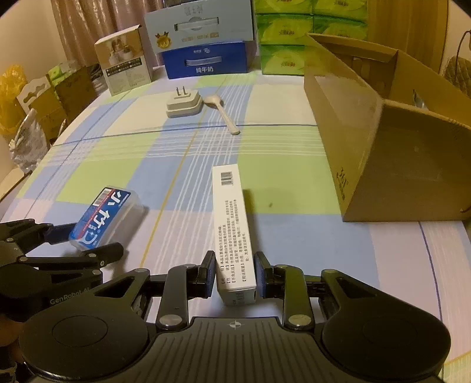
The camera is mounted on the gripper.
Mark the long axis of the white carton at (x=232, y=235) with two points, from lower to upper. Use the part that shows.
(x=240, y=305) and (x=224, y=165)

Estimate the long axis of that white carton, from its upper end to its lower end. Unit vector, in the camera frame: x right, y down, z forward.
x=0.10, y=0.68, z=-0.72

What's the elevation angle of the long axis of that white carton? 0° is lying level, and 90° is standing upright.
4°

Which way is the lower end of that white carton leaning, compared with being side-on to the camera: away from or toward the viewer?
toward

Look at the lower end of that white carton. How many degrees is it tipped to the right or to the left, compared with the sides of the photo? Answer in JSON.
{"direction": "right", "degrees": 6}

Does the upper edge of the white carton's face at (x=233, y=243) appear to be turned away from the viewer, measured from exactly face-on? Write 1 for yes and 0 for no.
1

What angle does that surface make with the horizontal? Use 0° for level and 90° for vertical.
4°

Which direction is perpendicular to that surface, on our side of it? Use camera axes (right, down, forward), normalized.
x=-0.11, y=-0.72, z=-0.69

